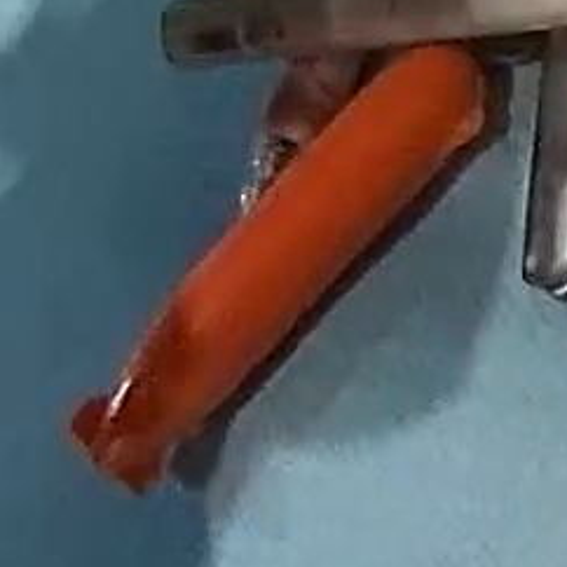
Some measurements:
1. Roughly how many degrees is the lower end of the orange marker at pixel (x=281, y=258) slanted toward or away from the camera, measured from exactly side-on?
away from the camera by 5°
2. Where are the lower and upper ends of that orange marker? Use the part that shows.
(x=104, y=472) and (x=472, y=53)
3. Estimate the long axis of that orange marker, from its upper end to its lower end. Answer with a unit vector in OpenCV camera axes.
x=-0.69, y=0.72, z=0.09
